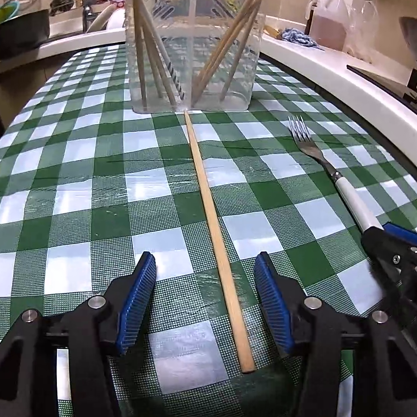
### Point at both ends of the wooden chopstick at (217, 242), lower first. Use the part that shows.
(249, 372) and (185, 110)

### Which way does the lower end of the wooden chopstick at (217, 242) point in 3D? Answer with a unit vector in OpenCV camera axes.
[0.18, 0.74, -0.64]

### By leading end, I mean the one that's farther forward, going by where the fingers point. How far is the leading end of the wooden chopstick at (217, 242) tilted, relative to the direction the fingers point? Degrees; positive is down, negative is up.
-31

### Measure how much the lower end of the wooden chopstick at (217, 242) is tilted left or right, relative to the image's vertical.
right by 14 deg

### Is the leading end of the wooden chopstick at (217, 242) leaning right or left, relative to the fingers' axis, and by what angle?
left by 11 deg

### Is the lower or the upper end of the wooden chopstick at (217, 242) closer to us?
the lower end

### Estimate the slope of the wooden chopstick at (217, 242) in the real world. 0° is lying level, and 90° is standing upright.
1 deg

